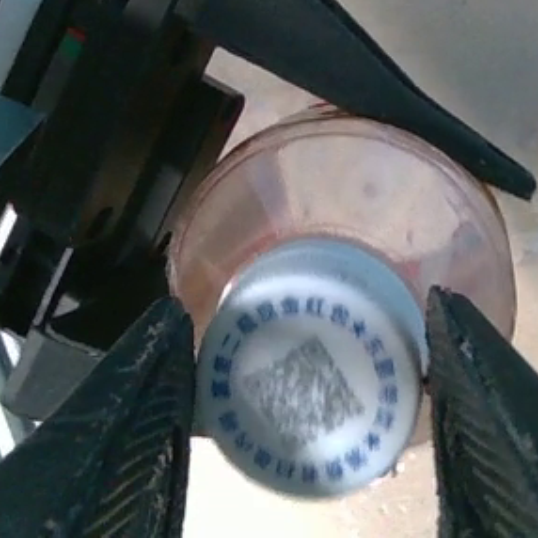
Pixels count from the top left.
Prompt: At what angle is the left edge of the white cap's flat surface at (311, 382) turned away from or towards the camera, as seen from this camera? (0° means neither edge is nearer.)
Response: away from the camera by 4°

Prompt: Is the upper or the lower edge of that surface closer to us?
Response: the upper edge

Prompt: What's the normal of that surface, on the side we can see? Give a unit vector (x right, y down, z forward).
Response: [-0.13, 0.19, -0.97]

